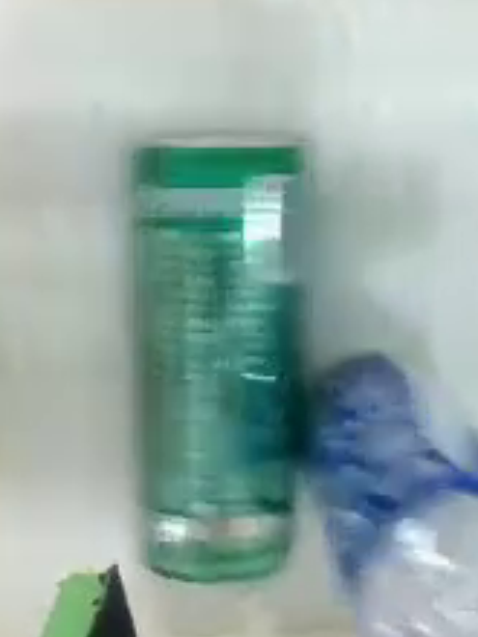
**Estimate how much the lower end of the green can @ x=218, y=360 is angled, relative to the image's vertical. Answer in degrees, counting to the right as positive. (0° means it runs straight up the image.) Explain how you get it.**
Ends: lower x=219, y=579; upper x=222, y=140
Result: 0

